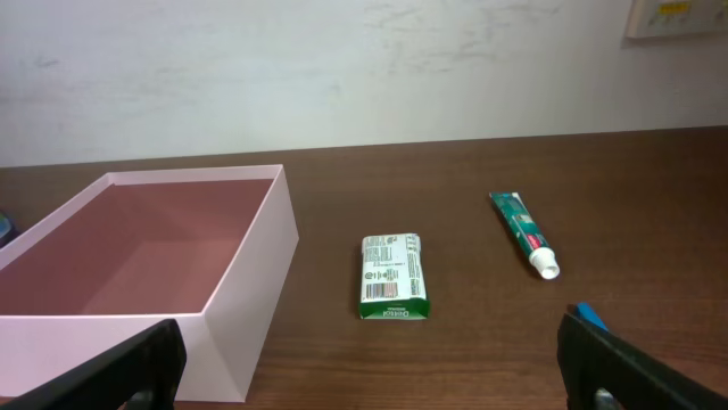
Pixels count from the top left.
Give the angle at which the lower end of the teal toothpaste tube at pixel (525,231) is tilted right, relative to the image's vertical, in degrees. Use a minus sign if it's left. 32
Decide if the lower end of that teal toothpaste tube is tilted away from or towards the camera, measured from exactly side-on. towards the camera
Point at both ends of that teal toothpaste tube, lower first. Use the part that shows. (554,278) and (499,188)
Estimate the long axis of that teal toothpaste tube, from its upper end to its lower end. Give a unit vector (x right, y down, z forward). x=-0.03, y=0.50, z=-0.86
